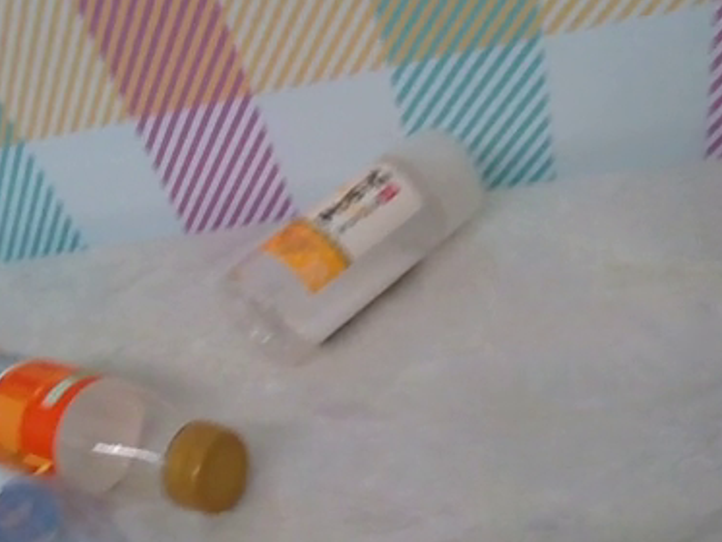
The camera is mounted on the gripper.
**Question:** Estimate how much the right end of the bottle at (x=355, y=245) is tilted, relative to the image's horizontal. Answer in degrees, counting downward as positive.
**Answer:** -39

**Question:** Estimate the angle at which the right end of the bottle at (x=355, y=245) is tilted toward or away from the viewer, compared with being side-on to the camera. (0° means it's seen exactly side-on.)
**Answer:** 28° away from the viewer

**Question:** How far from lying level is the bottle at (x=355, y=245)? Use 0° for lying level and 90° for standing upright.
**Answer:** 1°

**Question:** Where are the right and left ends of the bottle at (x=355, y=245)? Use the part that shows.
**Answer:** (x=467, y=153) and (x=248, y=333)

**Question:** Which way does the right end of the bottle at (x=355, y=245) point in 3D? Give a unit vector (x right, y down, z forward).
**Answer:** [0.69, -0.57, 0.44]

